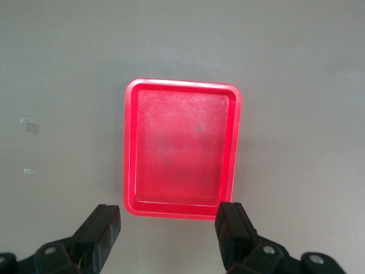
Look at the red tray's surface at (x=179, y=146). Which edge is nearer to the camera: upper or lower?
Upper
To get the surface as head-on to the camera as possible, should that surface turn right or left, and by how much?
Turn it 2 degrees right
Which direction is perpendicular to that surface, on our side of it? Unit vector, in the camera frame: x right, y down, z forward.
(-0.03, 0.16, -0.99)
